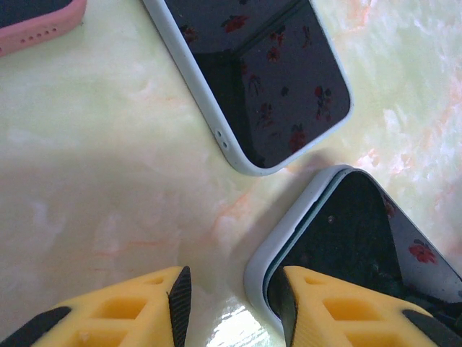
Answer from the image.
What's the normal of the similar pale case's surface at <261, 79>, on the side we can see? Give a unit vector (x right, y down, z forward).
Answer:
[0.47, -0.10, -0.87]
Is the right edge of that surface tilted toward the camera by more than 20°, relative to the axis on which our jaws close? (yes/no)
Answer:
No.
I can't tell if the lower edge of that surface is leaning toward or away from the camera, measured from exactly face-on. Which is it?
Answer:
Toward the camera.
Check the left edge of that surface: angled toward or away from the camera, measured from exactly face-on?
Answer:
Toward the camera.
